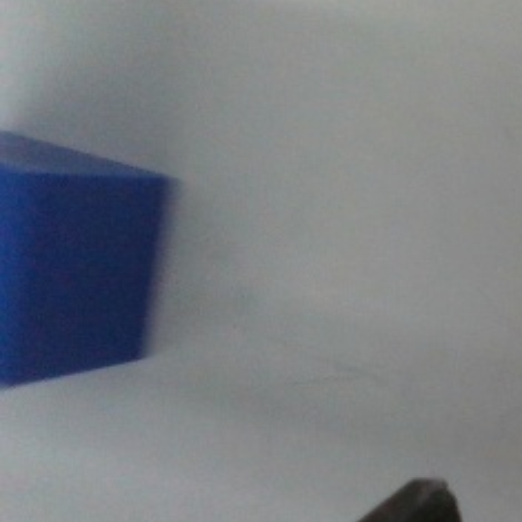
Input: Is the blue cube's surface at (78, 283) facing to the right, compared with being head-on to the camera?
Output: yes
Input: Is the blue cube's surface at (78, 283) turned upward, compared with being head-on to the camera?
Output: no
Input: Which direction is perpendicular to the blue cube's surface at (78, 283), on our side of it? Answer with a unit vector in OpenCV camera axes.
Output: (0.84, 0.17, -0.51)
